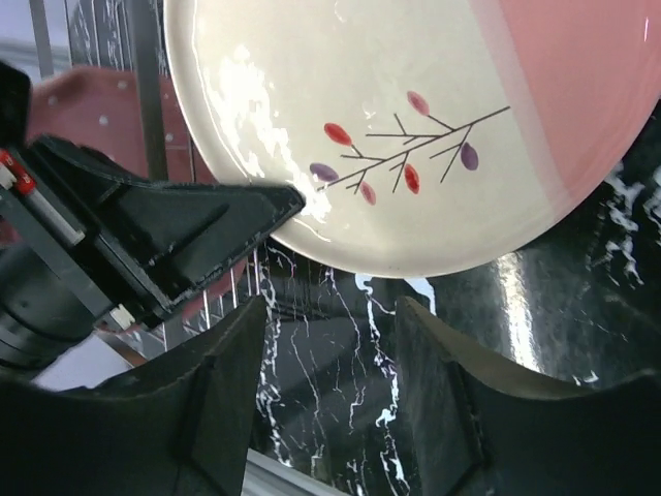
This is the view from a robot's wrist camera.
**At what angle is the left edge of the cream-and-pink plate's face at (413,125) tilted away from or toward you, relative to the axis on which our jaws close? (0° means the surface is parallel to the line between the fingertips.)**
14 deg away

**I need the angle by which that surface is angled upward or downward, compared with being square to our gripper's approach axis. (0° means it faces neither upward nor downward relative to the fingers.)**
29 deg up

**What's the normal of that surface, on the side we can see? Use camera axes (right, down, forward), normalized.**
[-0.25, 0.34, -0.91]

